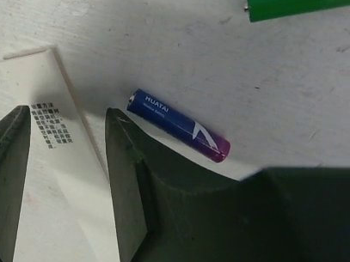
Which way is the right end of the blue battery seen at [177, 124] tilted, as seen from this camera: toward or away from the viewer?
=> away
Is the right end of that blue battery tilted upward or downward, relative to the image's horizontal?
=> down
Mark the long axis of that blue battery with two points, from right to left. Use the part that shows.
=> [227, 154] and [131, 96]
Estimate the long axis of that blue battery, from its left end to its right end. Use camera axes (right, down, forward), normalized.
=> x=0.82, y=0.50, z=0.28
